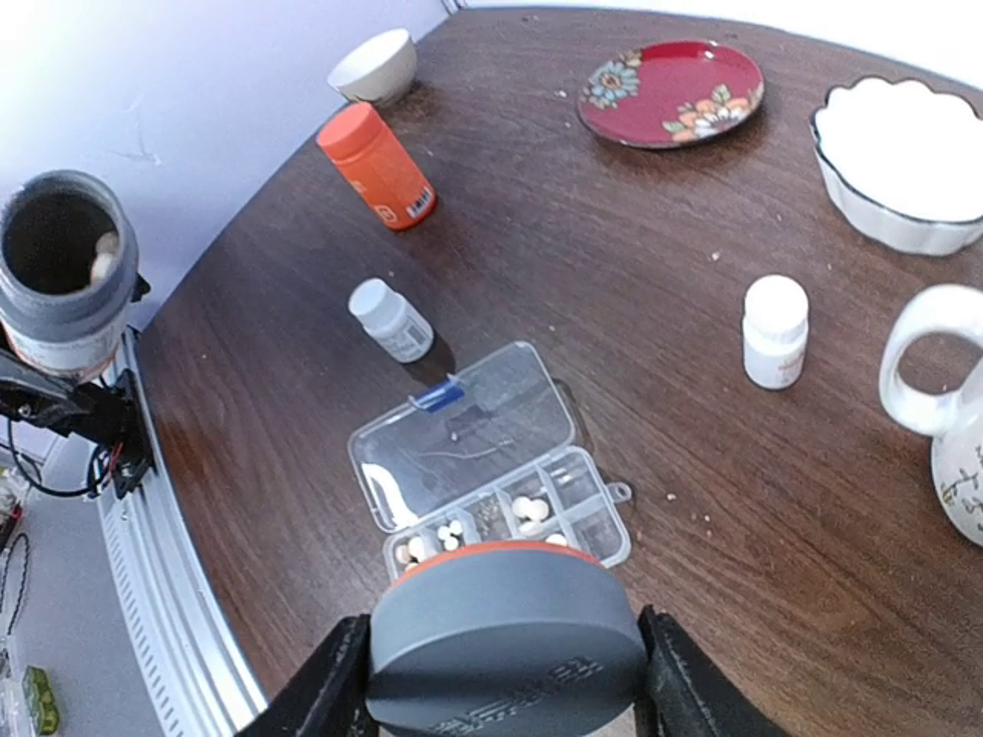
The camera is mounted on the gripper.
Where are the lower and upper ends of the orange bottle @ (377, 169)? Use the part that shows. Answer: (420, 221) and (333, 117)
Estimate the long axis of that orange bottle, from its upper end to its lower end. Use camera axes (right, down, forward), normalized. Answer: [0.44, 0.46, 0.77]
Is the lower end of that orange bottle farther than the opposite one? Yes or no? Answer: yes
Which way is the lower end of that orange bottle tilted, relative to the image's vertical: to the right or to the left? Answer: right
